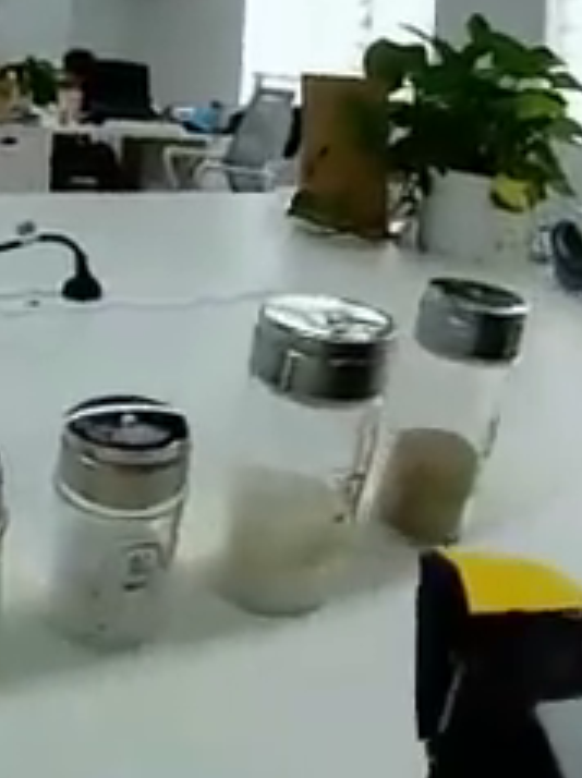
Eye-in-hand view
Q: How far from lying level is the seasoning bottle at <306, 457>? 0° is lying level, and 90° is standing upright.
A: 87 degrees
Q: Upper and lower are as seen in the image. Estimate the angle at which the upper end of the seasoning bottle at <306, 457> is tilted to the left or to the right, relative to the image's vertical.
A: Right by 11 degrees
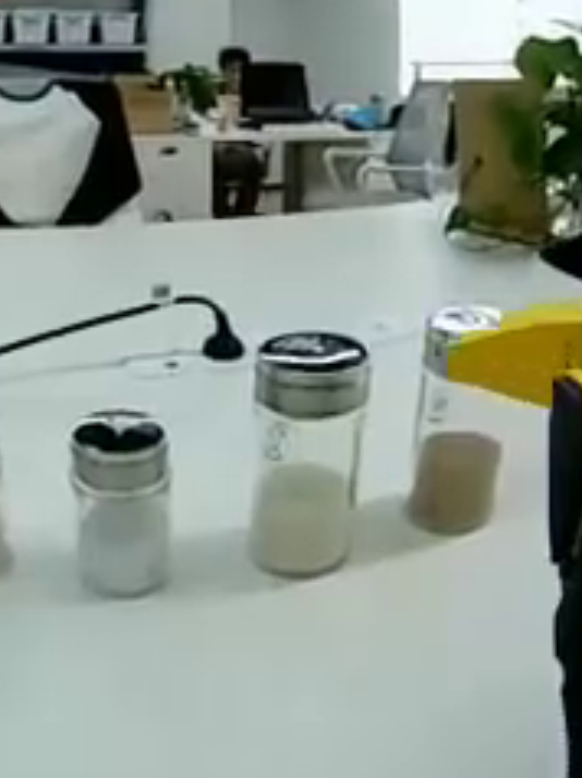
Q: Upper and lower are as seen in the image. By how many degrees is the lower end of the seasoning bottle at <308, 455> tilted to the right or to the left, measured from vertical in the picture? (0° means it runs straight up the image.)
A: Left by 5 degrees
